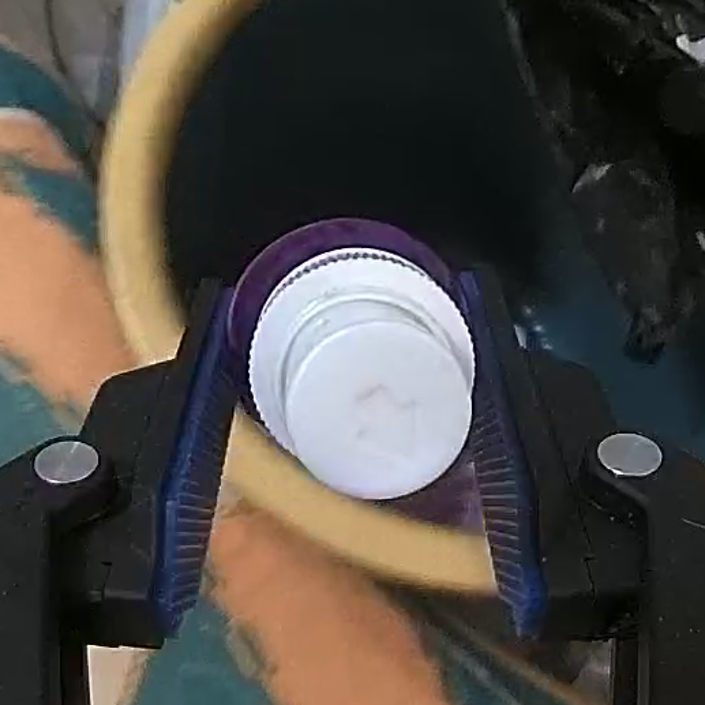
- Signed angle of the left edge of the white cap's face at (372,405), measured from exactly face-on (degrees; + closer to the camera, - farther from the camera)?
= 3
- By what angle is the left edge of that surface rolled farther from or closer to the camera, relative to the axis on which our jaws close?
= 0°.
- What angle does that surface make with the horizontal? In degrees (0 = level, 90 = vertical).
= 27°.
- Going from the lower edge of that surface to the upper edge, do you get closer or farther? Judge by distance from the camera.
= Closer.
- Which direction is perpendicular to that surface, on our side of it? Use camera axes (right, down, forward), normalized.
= x=0.02, y=0.17, z=-0.99
